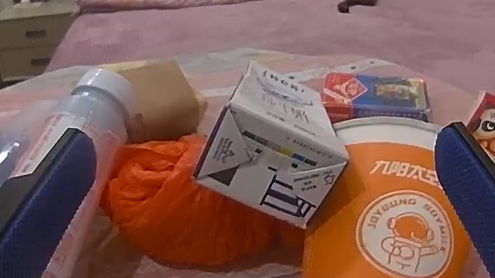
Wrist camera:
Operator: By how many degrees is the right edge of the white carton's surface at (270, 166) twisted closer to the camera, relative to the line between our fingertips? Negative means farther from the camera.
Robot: 3
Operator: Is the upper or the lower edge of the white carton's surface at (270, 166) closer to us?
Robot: upper
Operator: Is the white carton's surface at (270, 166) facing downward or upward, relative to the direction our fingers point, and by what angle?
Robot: up by 16 degrees
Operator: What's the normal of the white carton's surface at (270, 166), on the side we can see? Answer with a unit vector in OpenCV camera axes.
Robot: [-0.08, 0.28, -0.96]
